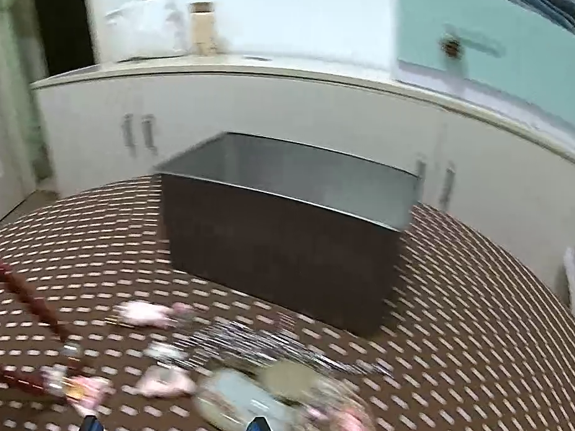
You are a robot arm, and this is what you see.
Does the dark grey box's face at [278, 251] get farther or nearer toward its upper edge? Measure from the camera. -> nearer
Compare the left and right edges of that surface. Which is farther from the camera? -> the left edge
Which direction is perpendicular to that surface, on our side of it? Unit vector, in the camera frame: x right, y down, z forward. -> [-0.37, 0.42, -0.83]
